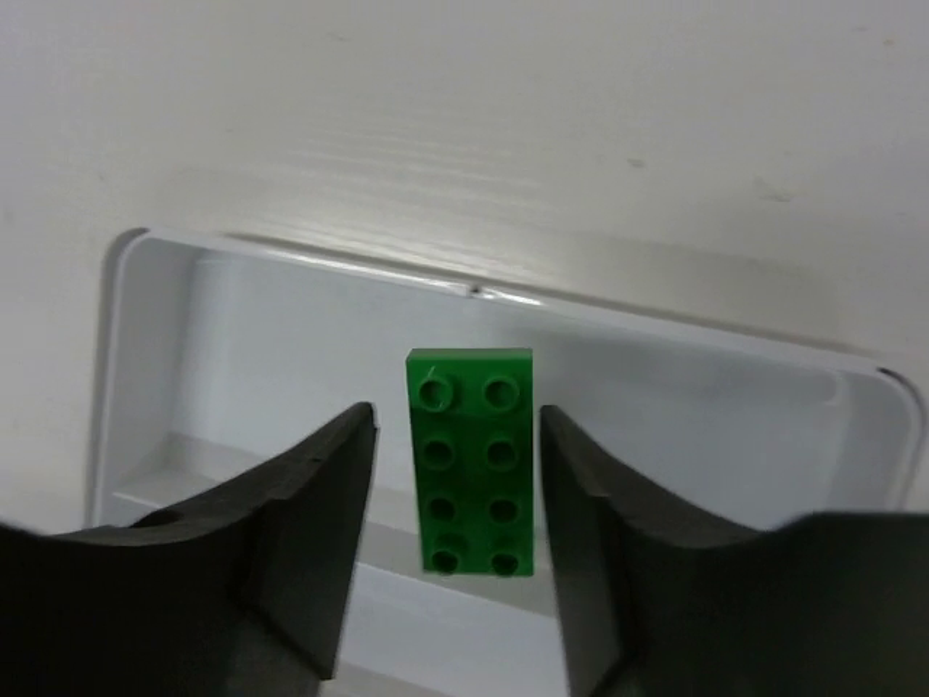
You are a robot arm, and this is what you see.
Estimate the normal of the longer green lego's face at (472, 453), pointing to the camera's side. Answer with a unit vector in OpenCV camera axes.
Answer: x=-0.06, y=0.20, z=-0.98
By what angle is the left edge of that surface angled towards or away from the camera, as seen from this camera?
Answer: Away from the camera by 3 deg.
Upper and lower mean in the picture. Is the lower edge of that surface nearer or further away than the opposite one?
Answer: Further away.
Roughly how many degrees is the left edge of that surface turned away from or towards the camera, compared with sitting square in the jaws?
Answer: Away from the camera by 2 deg.
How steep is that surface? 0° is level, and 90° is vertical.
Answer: 11 deg.
